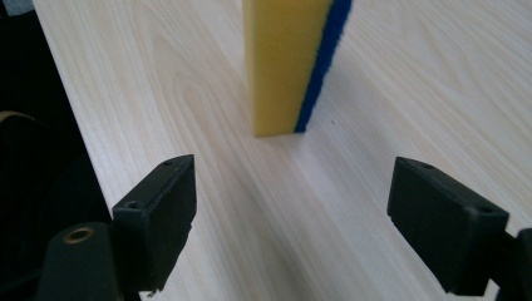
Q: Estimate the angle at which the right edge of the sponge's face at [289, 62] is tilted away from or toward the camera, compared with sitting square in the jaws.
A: Away from the camera by 4°
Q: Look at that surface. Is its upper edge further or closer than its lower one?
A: Closer
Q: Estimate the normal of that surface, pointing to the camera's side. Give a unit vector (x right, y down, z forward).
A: x=0.06, y=0.93, z=-0.37
